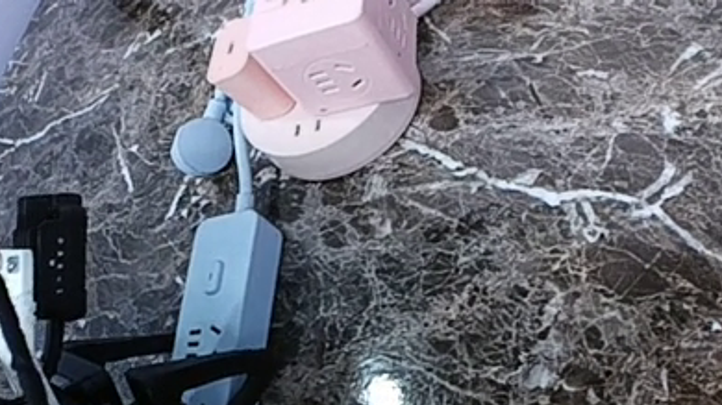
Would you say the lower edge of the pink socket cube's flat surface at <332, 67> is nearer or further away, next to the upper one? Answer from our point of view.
Further away.
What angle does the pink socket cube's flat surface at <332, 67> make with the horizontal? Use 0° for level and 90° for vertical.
89 deg.
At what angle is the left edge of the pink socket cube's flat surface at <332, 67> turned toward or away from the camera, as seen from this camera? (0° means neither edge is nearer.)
Away from the camera by 8 deg.
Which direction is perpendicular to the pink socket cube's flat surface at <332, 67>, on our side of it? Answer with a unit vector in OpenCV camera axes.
x=-0.08, y=0.87, z=-0.49
